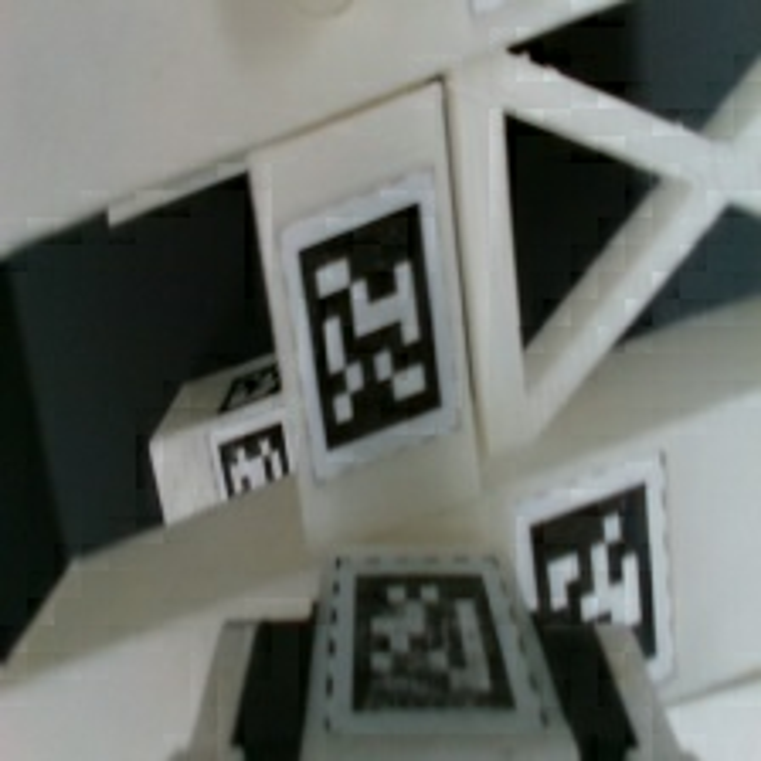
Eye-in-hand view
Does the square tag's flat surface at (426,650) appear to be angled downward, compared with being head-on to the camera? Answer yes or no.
No.
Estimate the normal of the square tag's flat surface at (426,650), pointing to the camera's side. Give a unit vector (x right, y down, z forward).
x=0.01, y=-0.96, z=-0.27
